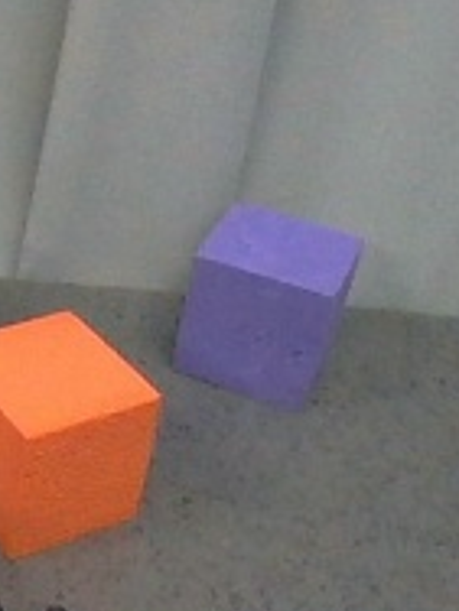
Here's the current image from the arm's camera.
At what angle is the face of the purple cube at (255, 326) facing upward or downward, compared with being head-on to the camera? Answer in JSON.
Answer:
{"direction": "down", "degrees": 28}
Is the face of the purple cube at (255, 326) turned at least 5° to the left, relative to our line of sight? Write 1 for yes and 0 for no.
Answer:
1
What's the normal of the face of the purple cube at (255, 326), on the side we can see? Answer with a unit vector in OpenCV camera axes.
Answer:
(-0.30, 0.44, -0.84)
